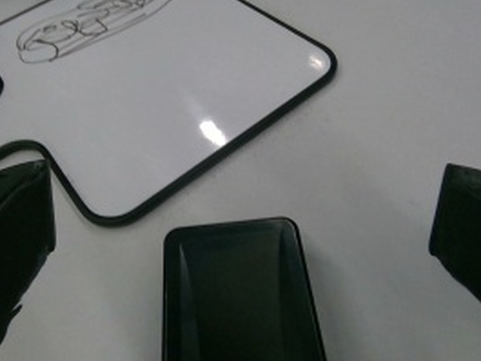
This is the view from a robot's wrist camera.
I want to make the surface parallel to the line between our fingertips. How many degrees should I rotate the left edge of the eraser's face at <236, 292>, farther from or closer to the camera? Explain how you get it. Normal (right, down, forward): [-0.06, -0.54, -0.84]
Line between the fingertips: [0.99, 0.00, 0.11]
Result: Turn it closer to the camera by 8°
